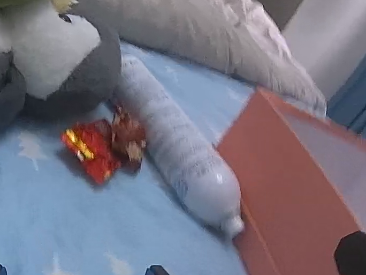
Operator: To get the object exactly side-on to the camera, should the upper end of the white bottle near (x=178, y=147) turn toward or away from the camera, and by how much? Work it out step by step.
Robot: Ends: upper (x=117, y=61); lower (x=235, y=236)
Axis, lower to upper (right, down, forward): x=-0.53, y=-0.75, z=0.40
Result: turn it toward the camera by 25 degrees
